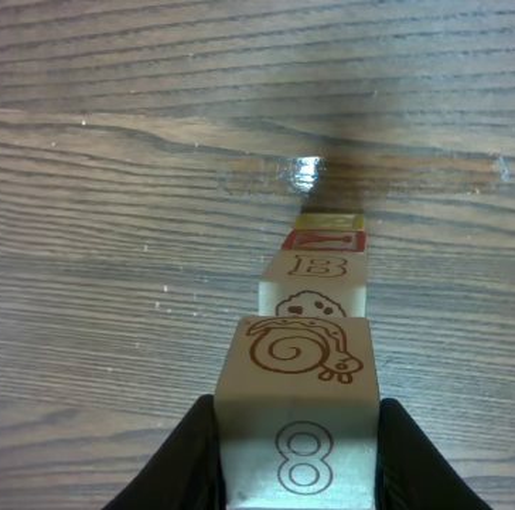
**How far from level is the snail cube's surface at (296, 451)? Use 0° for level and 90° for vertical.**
5°.

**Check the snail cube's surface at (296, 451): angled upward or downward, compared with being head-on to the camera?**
Downward.

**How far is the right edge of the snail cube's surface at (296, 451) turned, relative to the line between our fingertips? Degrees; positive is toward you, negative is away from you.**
1

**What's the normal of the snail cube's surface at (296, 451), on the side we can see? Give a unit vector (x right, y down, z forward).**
(-0.14, 0.30, -0.94)

